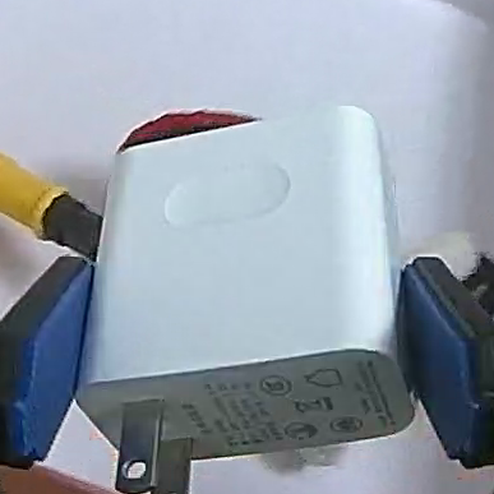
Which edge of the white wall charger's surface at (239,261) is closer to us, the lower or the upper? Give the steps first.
Normal (right, down, forward): (-0.20, -0.50, -0.84)
Result: Lower.
